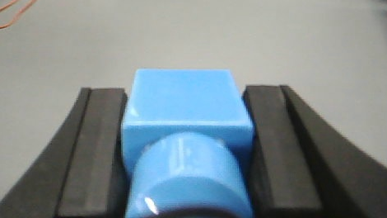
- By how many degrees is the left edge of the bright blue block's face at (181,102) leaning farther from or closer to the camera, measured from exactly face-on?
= closer to the camera by 8 degrees
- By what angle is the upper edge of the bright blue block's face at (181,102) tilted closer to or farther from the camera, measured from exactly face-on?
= farther from the camera by 52 degrees
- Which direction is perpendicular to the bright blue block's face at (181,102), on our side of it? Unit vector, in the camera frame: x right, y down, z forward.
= (0.10, -0.78, -0.62)
